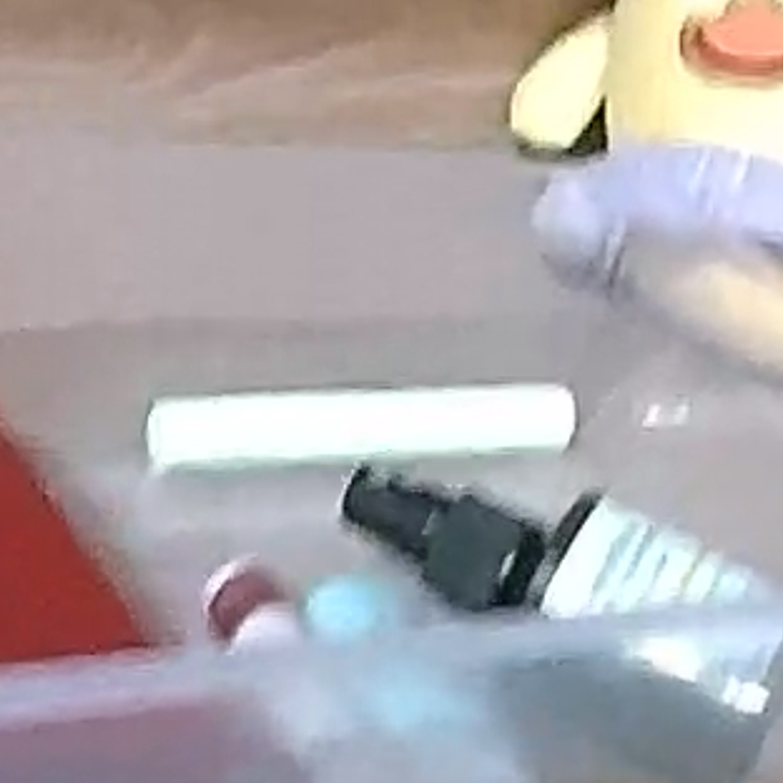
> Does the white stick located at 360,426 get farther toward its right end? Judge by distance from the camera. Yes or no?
yes
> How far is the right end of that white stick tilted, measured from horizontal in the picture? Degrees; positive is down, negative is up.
-3
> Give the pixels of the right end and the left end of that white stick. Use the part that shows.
576,416 and 144,438
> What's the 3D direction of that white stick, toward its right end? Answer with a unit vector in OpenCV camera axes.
(0.89, -0.04, 0.45)
